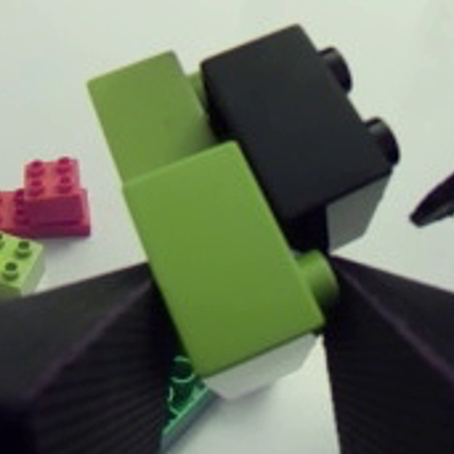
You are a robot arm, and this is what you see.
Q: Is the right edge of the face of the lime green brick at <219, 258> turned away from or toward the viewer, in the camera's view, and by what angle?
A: 6 degrees toward the viewer
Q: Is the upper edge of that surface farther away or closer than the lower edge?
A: farther away
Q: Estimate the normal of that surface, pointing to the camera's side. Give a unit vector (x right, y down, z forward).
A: [-0.08, -0.26, -0.96]
